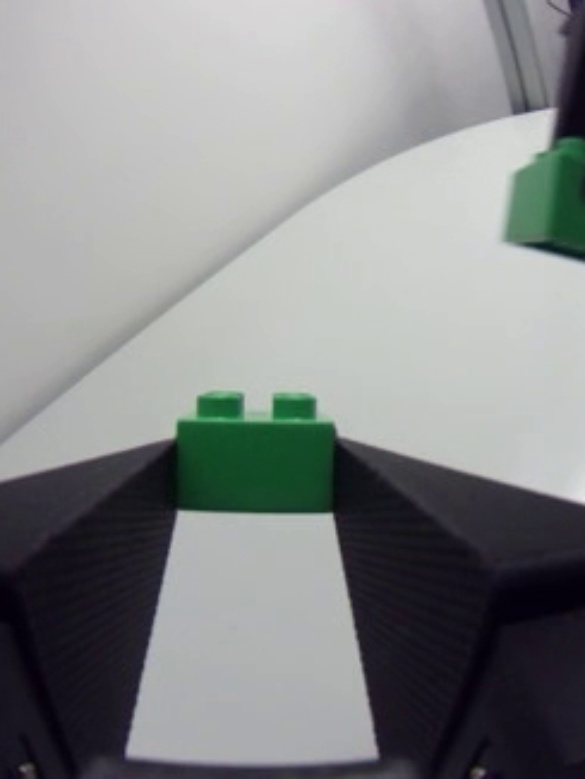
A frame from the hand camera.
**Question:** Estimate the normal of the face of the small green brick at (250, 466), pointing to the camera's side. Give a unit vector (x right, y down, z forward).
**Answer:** x=0.06, y=0.14, z=-0.99

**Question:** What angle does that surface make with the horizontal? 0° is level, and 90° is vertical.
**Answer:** 60 deg

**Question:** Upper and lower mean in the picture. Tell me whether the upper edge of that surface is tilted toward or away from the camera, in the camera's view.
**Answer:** Toward

